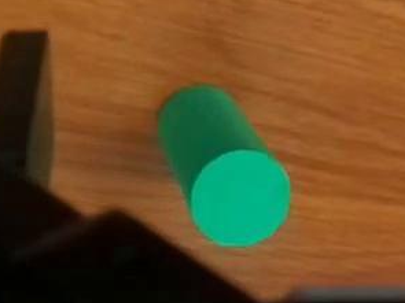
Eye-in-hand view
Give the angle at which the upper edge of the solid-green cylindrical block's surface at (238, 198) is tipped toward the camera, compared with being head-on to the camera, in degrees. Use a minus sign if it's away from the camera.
23
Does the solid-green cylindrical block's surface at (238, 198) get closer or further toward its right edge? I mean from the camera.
further
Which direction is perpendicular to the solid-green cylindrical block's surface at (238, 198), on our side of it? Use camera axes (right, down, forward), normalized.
x=0.12, y=0.34, z=-0.93
